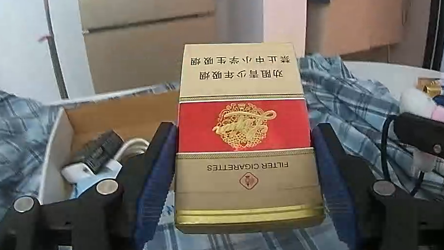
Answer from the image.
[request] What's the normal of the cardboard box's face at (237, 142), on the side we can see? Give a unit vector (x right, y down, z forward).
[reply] [-0.06, -0.43, -0.90]
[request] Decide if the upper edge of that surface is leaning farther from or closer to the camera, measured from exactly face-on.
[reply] farther
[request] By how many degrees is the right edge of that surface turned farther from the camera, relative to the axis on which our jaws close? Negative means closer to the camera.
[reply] 0
